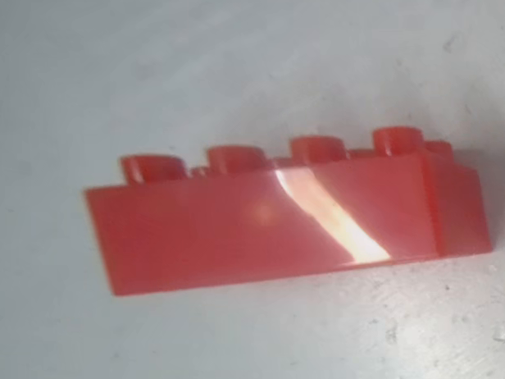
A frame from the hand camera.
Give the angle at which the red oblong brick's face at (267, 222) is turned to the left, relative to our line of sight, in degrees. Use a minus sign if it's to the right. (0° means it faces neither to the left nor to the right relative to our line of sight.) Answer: 34
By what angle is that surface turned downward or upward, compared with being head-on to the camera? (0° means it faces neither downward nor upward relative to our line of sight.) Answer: 3 deg downward
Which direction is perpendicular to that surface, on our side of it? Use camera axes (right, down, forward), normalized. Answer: (-0.57, 0.00, -0.82)
